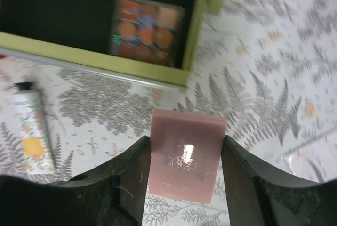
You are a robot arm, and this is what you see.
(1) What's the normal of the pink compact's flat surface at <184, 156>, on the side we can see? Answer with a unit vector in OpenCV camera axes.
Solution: [-0.23, 0.34, -0.91]
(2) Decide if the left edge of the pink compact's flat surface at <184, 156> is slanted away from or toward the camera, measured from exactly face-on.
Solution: Away from the camera
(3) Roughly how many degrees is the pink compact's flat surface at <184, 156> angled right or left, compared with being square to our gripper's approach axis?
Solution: 9° left
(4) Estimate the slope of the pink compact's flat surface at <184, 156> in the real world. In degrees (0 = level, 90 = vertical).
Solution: 18°
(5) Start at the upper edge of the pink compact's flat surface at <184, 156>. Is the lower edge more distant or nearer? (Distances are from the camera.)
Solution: More distant
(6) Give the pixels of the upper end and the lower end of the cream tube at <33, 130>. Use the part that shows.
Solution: <24, 82> and <42, 176>
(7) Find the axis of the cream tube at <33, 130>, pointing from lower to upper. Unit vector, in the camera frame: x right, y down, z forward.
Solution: [-0.03, -0.98, -0.22]
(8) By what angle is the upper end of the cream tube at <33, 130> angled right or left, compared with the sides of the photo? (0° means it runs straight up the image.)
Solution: 11° left
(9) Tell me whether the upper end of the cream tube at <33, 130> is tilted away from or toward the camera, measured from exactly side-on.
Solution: Toward the camera
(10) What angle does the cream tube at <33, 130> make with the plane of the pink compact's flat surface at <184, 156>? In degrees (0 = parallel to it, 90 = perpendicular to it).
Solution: 7°
